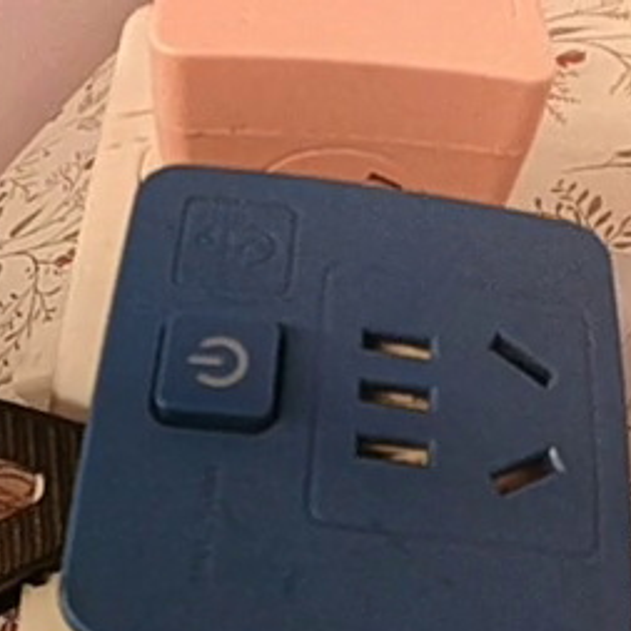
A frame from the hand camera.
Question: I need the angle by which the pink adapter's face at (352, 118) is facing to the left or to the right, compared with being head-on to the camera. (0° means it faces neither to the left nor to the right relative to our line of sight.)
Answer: left by 4°

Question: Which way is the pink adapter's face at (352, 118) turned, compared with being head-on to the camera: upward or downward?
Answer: down

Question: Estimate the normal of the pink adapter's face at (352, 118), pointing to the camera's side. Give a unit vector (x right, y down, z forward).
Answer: [-0.08, 0.80, -0.59]

